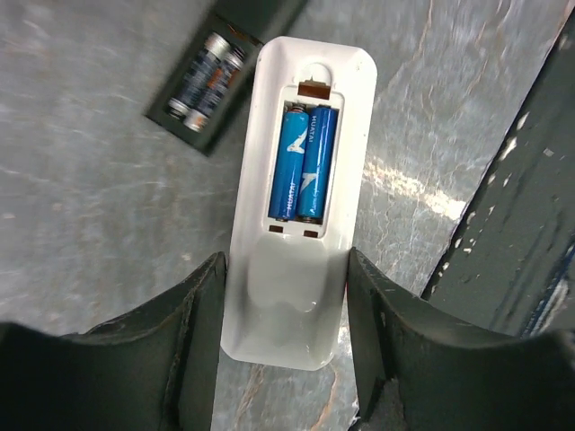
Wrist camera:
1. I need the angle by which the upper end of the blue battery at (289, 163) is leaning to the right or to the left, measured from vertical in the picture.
8° to the right
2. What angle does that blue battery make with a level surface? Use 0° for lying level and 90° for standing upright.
2°
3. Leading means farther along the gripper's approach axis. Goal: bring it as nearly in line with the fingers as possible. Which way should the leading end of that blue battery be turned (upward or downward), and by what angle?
turn it 41° downward
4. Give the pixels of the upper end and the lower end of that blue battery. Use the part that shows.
(297, 104) and (281, 220)
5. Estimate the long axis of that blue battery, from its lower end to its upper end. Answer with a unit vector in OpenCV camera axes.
(0.14, -0.99, -0.01)
